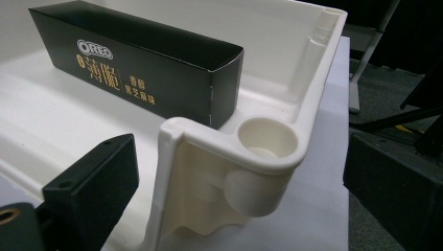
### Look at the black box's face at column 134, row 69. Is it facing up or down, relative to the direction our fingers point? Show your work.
Normal (right, down, forward): (-0.49, 0.54, -0.68)
Fingers: (-0.01, -0.31, 0.95)
Result: down

